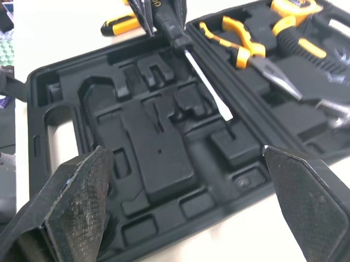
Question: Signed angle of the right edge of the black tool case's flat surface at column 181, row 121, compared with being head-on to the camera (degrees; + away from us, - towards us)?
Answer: -3

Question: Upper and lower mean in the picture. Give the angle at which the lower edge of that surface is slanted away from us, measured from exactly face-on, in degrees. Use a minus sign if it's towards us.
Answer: -35

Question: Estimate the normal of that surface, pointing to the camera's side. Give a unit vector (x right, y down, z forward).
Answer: [-0.07, -0.54, -0.84]

